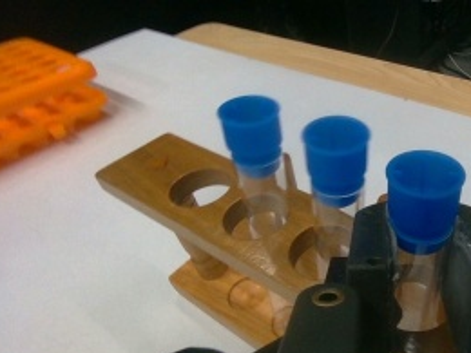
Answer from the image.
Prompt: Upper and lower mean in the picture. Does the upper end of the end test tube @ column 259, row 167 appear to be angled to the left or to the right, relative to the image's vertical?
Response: left

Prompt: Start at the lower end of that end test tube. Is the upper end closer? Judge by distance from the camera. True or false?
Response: true

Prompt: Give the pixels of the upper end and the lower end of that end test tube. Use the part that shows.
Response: column 246, row 96 and column 272, row 235

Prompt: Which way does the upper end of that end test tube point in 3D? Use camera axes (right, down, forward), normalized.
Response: x=-0.17, y=-0.74, z=-0.65

